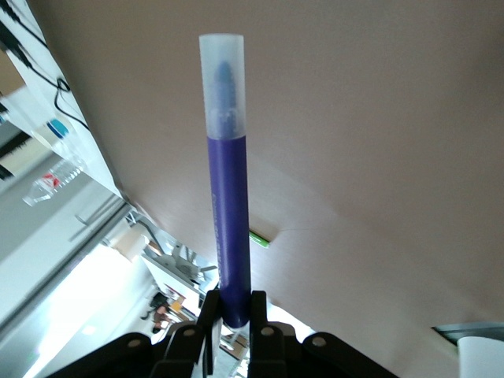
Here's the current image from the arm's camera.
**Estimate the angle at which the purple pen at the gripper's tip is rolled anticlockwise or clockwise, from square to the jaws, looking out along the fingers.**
0°.

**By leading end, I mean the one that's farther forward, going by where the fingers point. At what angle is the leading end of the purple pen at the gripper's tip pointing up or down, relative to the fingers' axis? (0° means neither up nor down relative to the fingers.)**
Down by 75°.

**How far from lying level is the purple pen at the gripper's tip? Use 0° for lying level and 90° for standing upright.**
30°.

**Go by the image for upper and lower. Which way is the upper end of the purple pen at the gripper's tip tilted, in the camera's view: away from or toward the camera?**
Toward.

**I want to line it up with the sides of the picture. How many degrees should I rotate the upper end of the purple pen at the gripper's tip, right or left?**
Turn it right by 3°.

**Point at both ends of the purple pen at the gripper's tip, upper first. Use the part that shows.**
column 222, row 34 and column 236, row 329

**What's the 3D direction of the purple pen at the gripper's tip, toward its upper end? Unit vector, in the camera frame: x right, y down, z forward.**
x=-0.02, y=-0.94, z=-0.33

